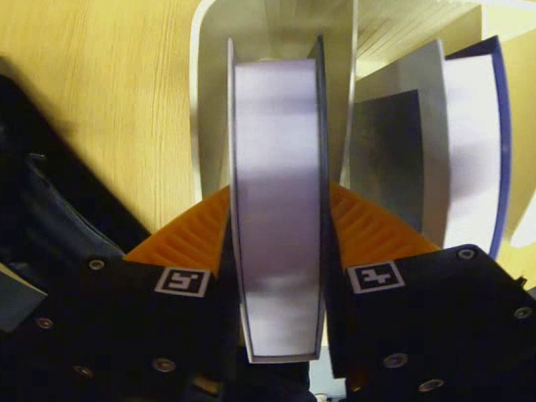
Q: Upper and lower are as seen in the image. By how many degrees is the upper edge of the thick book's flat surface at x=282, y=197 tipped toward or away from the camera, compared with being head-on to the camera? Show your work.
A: Normal (right, down, forward): [-0.09, 0.18, -0.98]
Result: 10° toward
